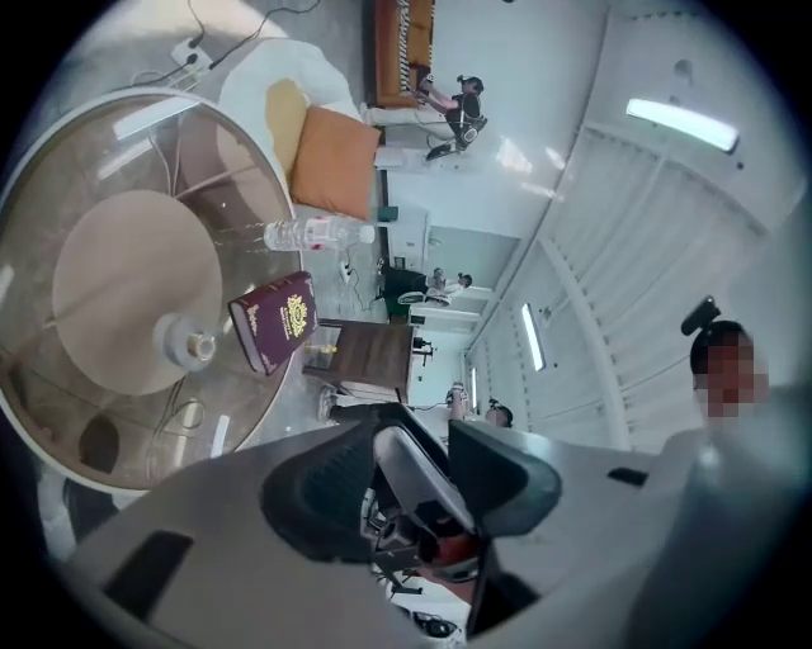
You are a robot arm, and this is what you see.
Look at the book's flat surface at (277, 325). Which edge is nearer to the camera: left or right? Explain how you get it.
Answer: Normal (right, down, forward): [0.99, 0.09, -0.07]
Result: Left
